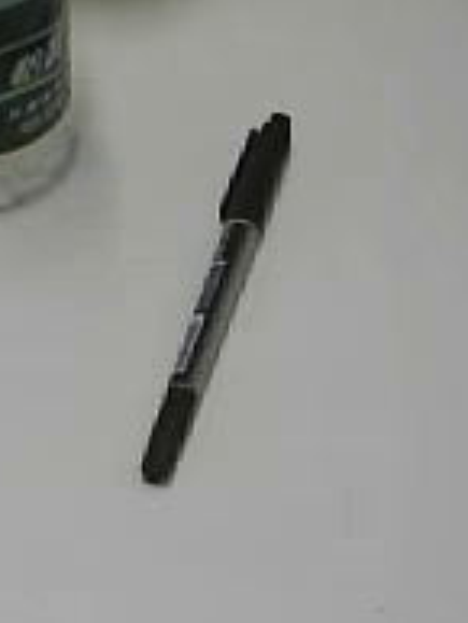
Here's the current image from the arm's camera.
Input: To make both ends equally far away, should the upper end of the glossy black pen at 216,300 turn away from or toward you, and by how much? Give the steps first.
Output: Ends: upper 278,114; lower 154,484
Axis, lower to upper (right, down, forward): x=0.25, y=-0.75, z=0.61
Result: turn it 38° toward me
